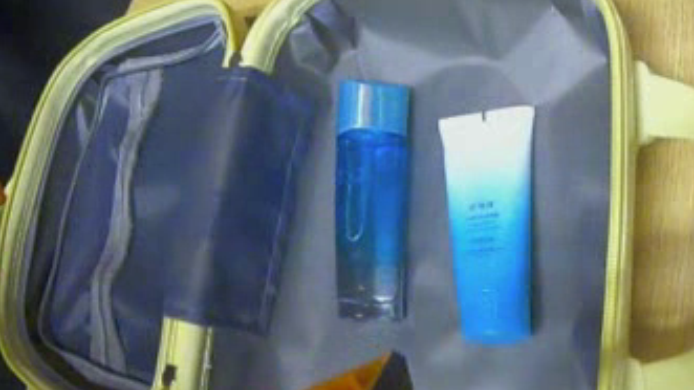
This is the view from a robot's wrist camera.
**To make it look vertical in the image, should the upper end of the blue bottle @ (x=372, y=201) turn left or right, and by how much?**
Turn it right by 1 deg

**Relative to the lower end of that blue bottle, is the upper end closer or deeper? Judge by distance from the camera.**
Deeper

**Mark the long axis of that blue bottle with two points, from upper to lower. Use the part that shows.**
(x=372, y=81) and (x=377, y=322)

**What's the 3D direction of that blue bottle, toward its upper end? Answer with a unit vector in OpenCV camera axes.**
x=0.01, y=-0.95, z=0.30

